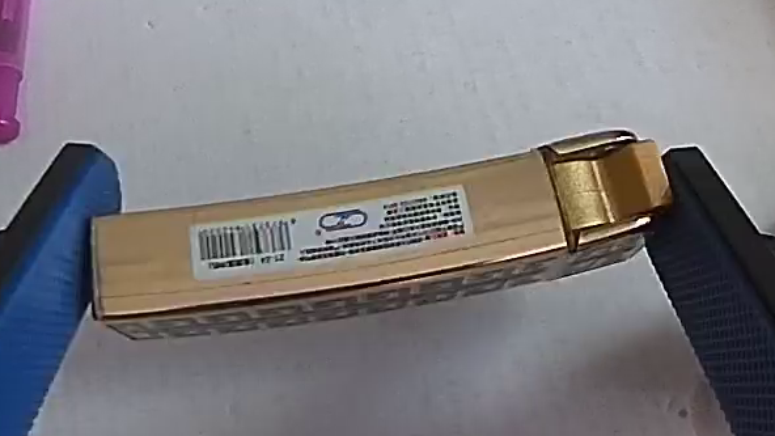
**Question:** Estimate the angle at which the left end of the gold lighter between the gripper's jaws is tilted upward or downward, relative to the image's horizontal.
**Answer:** 11° down

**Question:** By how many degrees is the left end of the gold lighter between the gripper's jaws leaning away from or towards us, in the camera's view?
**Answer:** 3° towards

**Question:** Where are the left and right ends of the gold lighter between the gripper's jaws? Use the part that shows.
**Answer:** x=90, y=288 and x=668, y=180

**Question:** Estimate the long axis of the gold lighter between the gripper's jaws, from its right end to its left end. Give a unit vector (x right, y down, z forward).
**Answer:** (-0.98, 0.19, -0.05)

